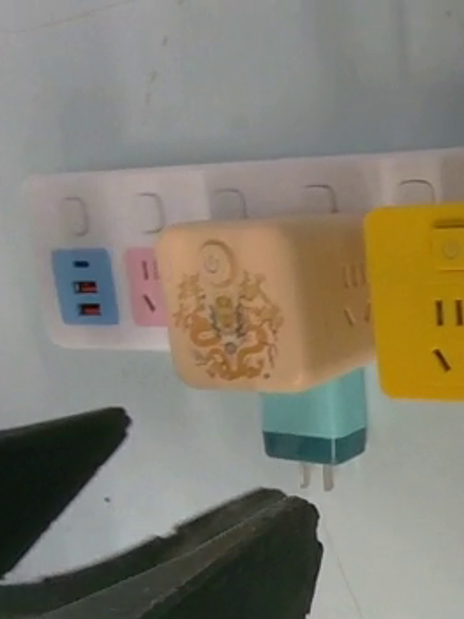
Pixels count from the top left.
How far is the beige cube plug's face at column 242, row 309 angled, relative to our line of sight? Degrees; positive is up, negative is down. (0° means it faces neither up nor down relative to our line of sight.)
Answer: -12
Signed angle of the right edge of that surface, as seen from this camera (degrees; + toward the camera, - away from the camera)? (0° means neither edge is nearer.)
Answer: 39
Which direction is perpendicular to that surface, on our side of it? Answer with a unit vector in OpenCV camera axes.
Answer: [-0.63, 0.16, -0.76]
